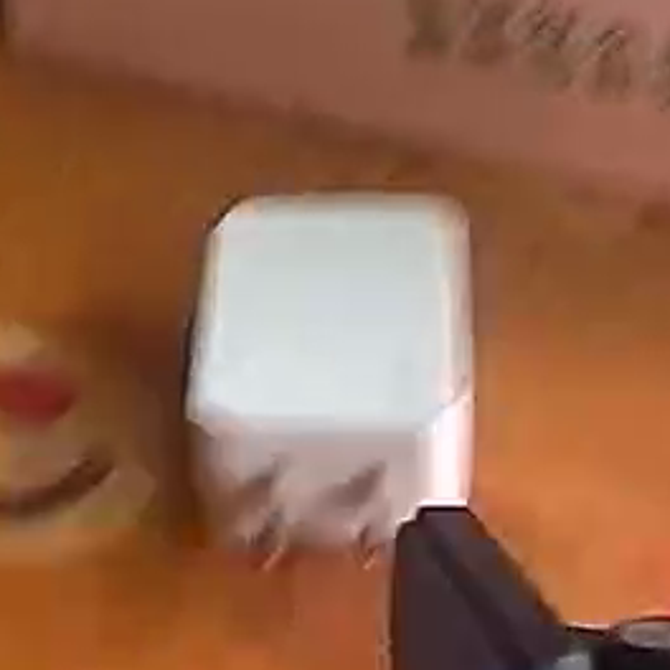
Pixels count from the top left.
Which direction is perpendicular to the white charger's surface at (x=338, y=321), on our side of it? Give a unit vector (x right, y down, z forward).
(-0.01, -0.73, -0.69)
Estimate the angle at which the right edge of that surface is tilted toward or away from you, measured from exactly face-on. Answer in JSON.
{"direction": "toward", "degrees": 1}
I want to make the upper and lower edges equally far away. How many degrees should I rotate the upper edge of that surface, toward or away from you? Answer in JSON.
{"turn": "toward", "degrees": 47}
